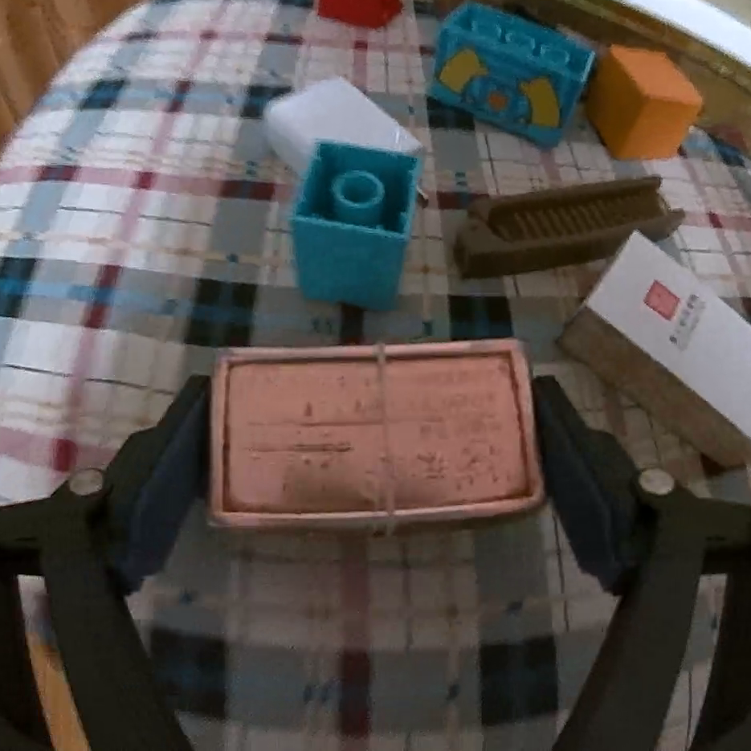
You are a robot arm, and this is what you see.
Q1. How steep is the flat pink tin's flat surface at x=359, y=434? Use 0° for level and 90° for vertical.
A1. 2 degrees.

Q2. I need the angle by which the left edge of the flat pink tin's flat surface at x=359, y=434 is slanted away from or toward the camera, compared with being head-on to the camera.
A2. Toward the camera by 2 degrees.

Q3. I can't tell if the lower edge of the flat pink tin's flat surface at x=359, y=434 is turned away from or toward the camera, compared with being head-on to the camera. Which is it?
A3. Toward the camera.

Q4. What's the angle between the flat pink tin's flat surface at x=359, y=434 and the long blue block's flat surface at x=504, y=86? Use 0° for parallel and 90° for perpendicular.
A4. 89 degrees.

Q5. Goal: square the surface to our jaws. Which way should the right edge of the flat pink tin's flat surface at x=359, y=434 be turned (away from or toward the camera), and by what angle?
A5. Turn it toward the camera by 2 degrees.

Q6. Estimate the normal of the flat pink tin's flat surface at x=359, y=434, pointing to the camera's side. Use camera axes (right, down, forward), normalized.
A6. [0.06, -0.39, -0.92]

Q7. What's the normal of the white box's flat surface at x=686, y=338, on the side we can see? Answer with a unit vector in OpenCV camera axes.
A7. [0.05, -0.36, -0.93]

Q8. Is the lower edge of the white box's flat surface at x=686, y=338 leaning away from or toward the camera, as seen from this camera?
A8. Toward the camera.

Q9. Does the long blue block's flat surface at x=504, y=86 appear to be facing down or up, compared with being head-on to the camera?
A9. Down.

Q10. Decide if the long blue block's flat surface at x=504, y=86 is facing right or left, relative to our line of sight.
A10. Left.

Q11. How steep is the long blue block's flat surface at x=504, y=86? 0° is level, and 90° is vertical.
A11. 89 degrees.

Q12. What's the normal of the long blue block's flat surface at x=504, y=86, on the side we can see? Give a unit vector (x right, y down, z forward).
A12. [-0.49, 0.80, -0.35]

